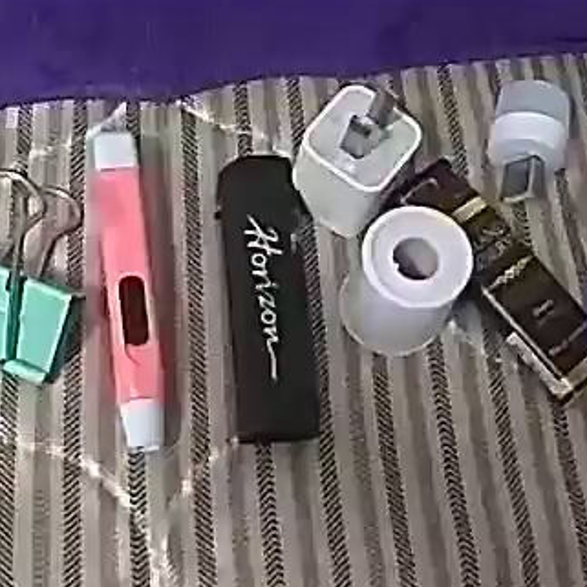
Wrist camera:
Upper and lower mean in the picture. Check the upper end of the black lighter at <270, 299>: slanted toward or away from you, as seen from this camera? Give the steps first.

Ends: upper <256, 154>; lower <282, 444>
Axis, lower to upper (right, down, forward): x=-0.10, y=-0.93, z=0.36
Result: away from me

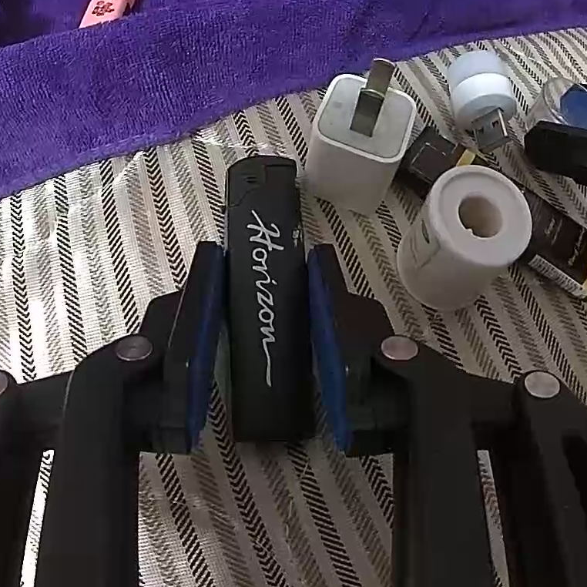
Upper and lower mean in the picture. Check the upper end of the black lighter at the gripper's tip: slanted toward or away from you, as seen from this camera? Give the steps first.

Ends: upper <260, 153>; lower <278, 444>
Axis, lower to upper (right, down, forward): x=-0.08, y=-0.97, z=0.25
Result: away from me

